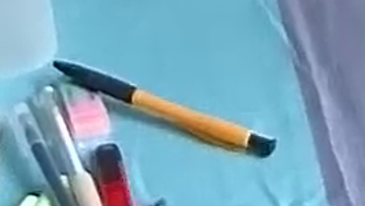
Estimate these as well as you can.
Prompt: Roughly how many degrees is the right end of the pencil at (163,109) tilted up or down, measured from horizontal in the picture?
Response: down by 22 degrees

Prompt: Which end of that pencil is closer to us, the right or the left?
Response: right

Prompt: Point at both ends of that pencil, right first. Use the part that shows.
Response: (273,152) and (54,63)

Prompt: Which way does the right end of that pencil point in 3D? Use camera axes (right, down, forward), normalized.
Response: [0.88, 0.35, -0.32]

